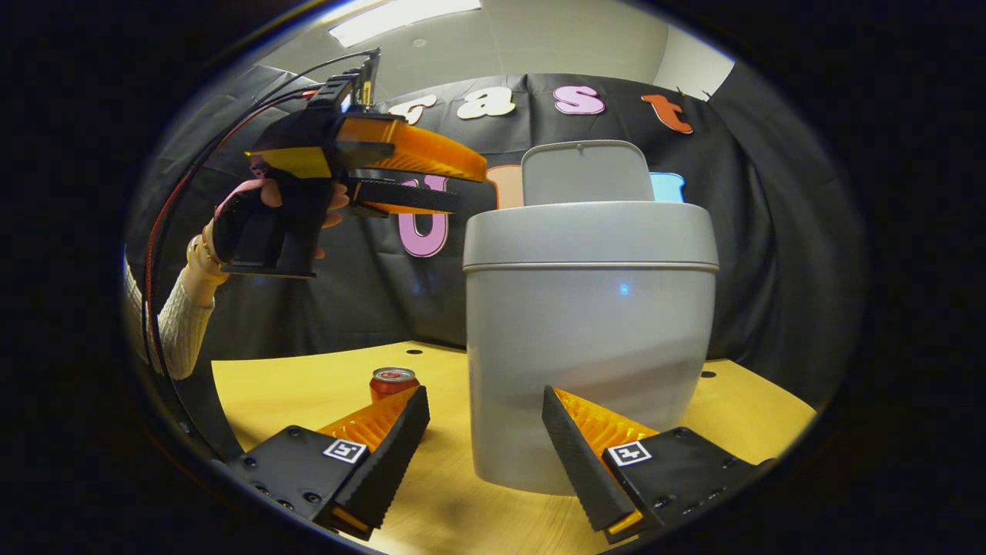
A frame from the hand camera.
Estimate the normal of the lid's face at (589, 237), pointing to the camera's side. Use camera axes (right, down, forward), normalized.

(-0.31, -0.01, -0.95)

